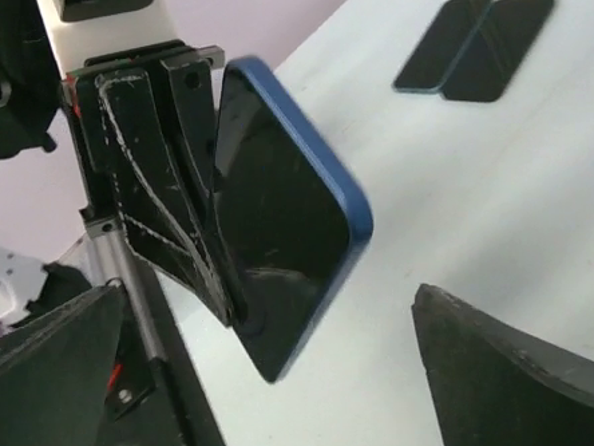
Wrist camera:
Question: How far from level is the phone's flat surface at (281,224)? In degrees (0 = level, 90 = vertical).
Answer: 59 deg.

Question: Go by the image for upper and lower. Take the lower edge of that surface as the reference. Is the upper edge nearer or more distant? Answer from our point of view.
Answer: Nearer.

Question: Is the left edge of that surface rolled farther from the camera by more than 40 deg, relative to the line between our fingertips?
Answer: Yes.

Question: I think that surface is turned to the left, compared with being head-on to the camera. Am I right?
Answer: Yes.

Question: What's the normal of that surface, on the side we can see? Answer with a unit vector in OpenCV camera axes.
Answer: [-0.82, 0.37, -0.43]

